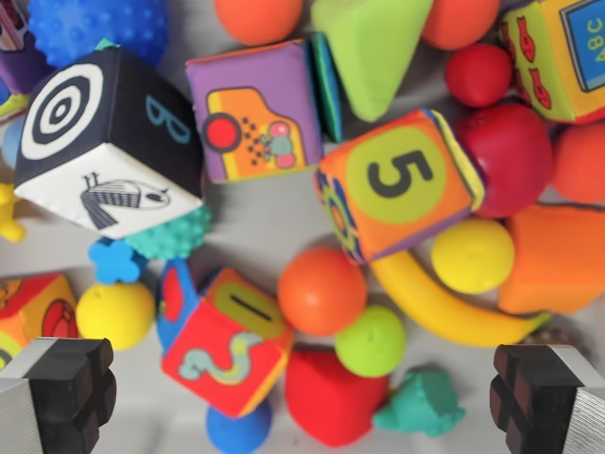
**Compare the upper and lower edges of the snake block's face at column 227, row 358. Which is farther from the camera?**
the lower edge

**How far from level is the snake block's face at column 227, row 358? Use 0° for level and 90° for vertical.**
4 deg

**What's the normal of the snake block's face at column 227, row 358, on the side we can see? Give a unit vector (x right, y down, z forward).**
x=-0.04, y=0.27, z=-0.96

